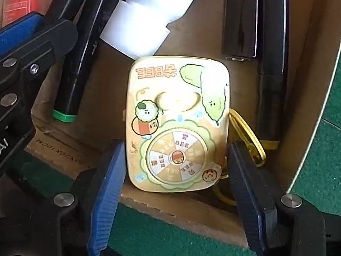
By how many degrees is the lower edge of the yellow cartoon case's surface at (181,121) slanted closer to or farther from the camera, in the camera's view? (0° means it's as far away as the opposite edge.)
farther from the camera by 11°
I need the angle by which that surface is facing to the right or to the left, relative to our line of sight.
to the right by 8°
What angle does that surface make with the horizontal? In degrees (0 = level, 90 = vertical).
21°
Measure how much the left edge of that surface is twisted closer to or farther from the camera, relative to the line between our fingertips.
closer to the camera by 7°
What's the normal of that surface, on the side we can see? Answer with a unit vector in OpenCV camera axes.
[0.10, 0.21, -0.97]
